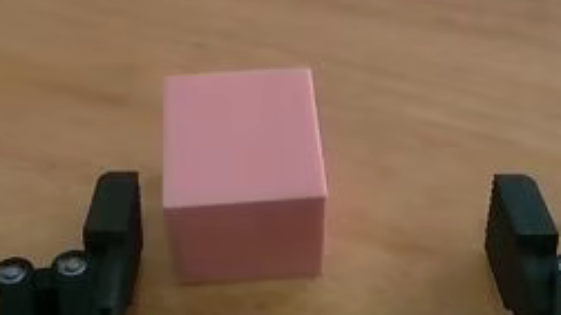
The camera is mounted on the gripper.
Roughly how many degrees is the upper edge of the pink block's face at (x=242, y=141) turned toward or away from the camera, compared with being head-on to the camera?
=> 34° away
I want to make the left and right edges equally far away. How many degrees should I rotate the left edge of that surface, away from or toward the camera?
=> turn it 3° toward the camera
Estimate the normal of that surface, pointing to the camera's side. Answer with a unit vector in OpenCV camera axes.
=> x=-0.01, y=-0.55, z=-0.83
